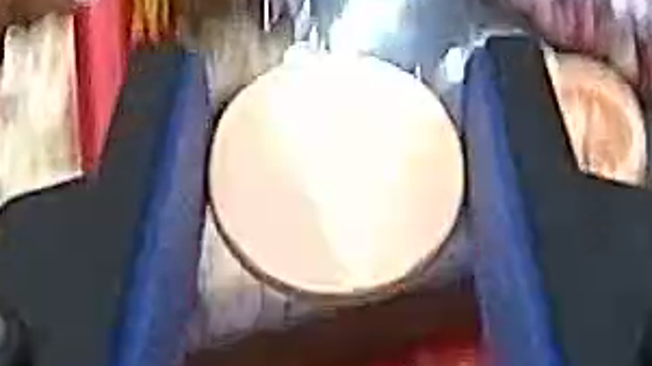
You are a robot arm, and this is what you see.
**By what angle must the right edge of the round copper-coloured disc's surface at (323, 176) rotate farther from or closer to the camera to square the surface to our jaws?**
turn it 4° farther from the camera

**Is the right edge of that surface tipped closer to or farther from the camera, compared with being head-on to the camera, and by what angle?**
4° closer to the camera

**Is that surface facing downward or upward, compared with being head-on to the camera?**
upward

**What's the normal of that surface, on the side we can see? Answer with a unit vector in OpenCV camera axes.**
[-0.07, -0.34, -0.94]

